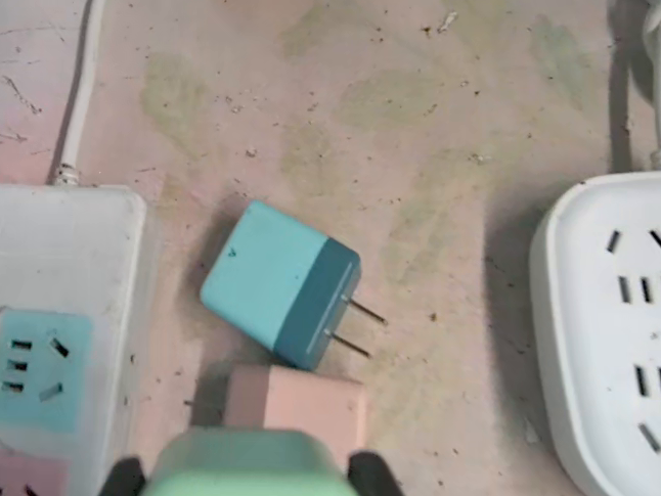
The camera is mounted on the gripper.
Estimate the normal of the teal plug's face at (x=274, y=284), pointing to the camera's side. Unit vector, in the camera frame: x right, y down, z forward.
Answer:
[-0.07, -0.24, -0.97]
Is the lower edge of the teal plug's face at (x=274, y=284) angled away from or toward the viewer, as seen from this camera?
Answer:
Toward
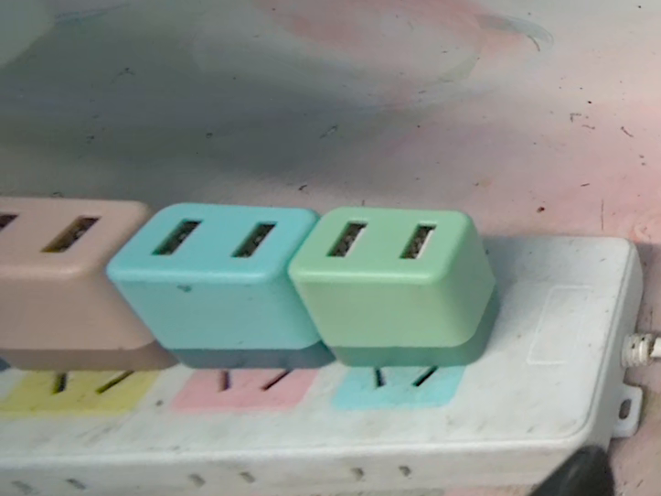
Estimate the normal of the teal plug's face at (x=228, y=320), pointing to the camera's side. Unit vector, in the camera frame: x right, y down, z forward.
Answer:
[-0.37, 0.75, -0.55]
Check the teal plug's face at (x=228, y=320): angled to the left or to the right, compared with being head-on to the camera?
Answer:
Left
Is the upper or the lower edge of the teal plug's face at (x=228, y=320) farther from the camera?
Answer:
Lower
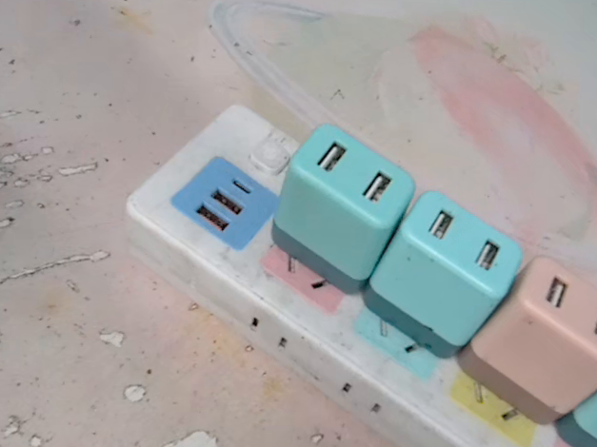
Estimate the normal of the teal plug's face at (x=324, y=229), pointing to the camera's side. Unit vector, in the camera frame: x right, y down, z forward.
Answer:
[-0.52, 0.63, -0.57]
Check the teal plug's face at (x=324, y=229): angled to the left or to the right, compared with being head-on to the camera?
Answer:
Left
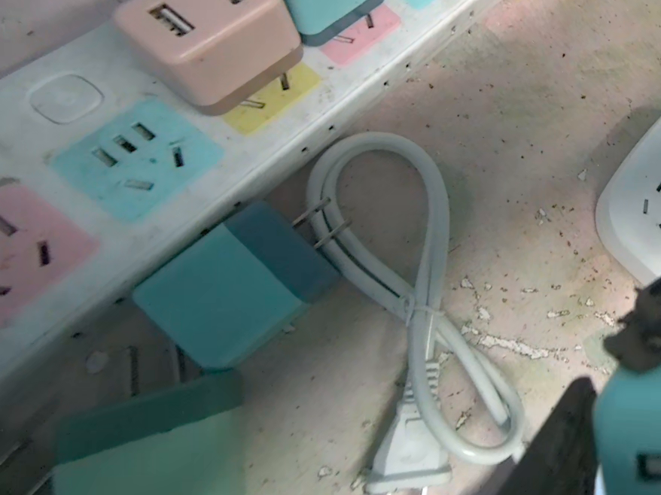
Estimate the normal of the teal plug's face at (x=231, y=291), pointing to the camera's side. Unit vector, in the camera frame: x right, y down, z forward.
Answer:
[-0.16, -0.11, -0.98]
